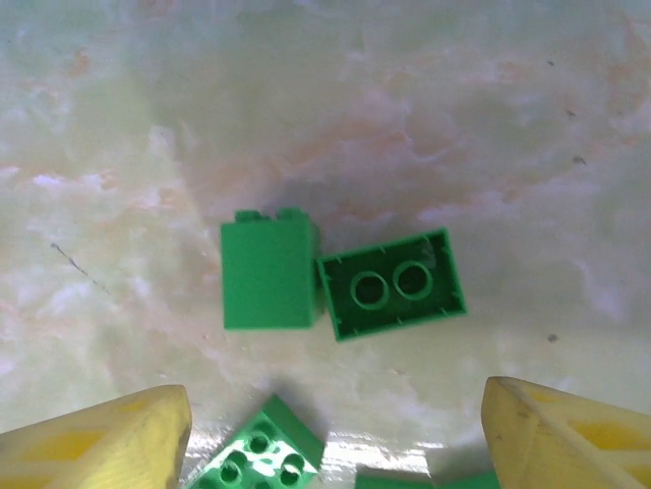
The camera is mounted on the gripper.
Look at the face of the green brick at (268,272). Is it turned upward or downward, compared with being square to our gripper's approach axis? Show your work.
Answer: Normal (right, down, forward): [-0.11, -0.05, -0.99]
Fingers: [0.01, -0.42, 0.91]
Result: Up.
